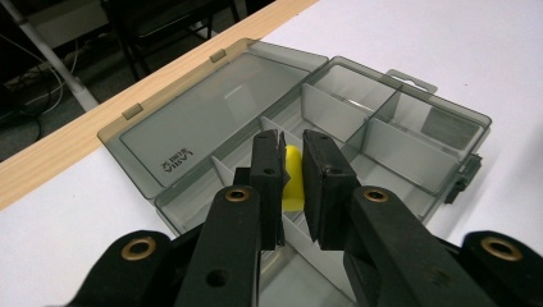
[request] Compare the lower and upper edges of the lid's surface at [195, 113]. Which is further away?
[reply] Upper.
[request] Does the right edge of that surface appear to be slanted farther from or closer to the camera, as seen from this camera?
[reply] Closer.
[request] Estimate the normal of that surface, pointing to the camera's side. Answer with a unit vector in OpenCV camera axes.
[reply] [-0.11, -0.60, -0.80]
